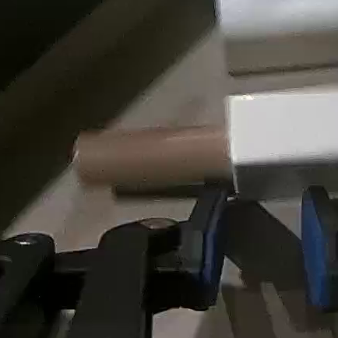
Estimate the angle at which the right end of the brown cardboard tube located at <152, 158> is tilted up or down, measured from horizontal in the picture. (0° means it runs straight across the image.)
1° up

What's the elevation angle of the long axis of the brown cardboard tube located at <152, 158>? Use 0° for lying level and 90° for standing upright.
6°

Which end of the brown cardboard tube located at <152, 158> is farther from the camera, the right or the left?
Left

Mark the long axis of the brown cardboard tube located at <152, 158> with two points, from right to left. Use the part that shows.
<230, 156> and <73, 159>

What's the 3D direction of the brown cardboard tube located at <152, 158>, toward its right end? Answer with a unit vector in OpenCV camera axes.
[0.96, -0.03, -0.26]

